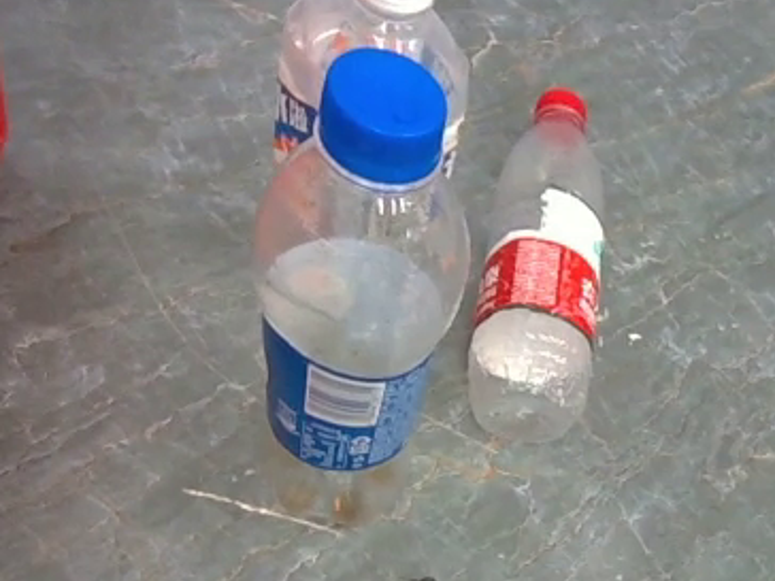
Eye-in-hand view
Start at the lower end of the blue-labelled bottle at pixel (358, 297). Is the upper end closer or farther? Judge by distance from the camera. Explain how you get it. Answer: Ends: upper (392, 53); lower (328, 523)
Axis, lower to upper (right, down, forward): [0.13, -0.67, -0.73]
Result: closer
